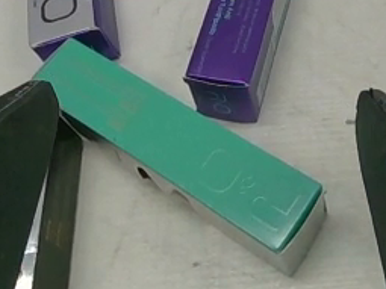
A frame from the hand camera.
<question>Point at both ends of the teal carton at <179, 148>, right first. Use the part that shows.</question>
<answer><314, 240> and <48, 58></answer>
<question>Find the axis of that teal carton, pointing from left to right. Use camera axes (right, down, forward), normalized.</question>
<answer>x=0.75, y=0.50, z=-0.43</answer>
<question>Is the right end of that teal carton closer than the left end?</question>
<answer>Yes</answer>
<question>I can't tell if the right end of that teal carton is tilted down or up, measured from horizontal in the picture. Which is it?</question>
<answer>Down</answer>
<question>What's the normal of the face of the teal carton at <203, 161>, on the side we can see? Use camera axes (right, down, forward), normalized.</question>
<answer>x=-0.26, y=-0.38, z=-0.89</answer>
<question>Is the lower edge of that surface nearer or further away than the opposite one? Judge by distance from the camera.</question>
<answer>Nearer</answer>
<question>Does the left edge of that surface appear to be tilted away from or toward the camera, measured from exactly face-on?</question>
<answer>Away from the camera</answer>
